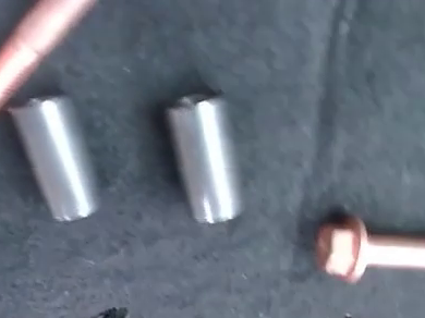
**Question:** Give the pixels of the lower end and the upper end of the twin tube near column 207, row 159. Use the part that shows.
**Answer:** column 218, row 223 and column 196, row 93

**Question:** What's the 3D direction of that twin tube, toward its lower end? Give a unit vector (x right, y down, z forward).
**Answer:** [0.18, 0.97, 0.15]

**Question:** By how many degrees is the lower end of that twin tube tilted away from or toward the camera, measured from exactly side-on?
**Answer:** 9 degrees away

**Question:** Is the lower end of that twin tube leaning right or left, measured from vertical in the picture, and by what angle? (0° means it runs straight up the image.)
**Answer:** 10 degrees right

